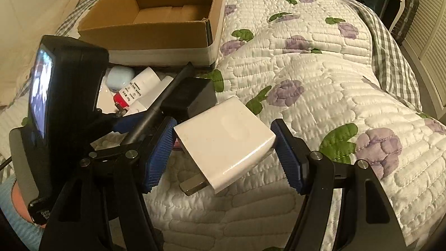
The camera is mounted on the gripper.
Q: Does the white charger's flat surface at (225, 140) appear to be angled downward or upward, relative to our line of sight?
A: up
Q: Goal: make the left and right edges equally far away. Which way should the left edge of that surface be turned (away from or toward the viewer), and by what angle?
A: turn it away from the viewer by 1 degree
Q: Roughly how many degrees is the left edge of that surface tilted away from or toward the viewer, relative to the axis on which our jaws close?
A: toward by 1 degree
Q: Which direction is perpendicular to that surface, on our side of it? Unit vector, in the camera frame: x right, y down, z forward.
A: [0.01, -0.54, -0.84]
